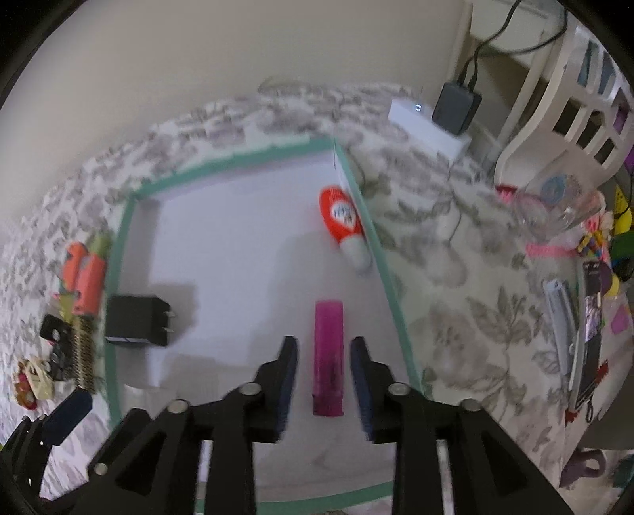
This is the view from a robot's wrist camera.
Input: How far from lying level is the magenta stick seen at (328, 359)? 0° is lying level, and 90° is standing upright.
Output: 1 degree
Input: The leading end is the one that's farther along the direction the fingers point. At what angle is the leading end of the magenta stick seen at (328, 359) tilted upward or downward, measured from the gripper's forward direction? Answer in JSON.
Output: {"direction": "up", "degrees": 54}
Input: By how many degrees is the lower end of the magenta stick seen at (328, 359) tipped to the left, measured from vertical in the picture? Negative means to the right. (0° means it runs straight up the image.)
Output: 1
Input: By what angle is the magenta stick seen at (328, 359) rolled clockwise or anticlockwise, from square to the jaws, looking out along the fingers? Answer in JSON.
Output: {"direction": "clockwise", "degrees": 2}
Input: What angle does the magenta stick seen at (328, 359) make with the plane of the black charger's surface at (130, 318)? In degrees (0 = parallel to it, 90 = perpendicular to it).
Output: 1 degree
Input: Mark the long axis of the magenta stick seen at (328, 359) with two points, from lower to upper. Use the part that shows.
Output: (327, 417) and (329, 300)
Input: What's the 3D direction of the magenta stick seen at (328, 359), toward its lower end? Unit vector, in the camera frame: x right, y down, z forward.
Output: x=-0.03, y=0.90, z=-0.44
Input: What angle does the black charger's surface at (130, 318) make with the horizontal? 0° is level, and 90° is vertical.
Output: 4 degrees
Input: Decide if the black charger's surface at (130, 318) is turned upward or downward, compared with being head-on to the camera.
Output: up
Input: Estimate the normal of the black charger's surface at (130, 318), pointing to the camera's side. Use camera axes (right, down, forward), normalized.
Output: x=0.07, y=-0.46, z=-0.88
